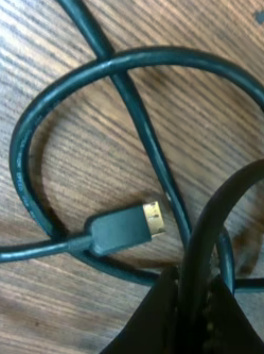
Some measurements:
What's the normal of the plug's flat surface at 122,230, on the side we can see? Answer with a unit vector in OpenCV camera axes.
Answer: x=0.03, y=0.07, z=-1.00
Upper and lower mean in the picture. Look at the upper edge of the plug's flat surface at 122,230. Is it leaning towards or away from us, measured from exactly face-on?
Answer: towards
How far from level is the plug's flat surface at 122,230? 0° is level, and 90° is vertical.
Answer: 17 deg
